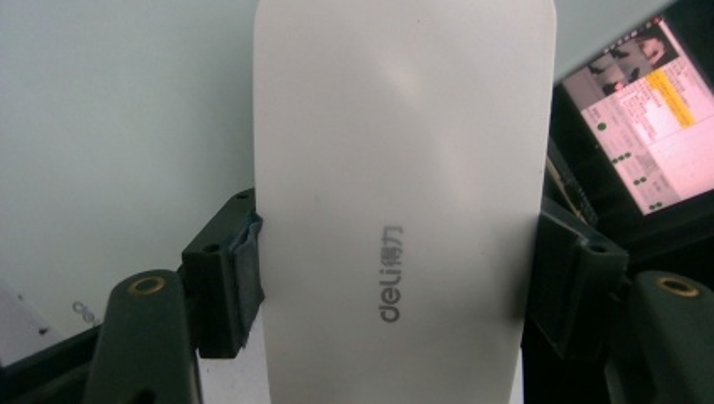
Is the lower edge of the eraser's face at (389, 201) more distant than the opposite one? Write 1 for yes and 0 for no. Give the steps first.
Normal (right, down, forward): x=-0.05, y=0.19, z=-0.98
Result: 1
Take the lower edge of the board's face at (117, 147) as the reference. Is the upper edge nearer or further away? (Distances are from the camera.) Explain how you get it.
Normal (right, down, forward): x=-0.04, y=0.27, z=-0.96
Result: Nearer.
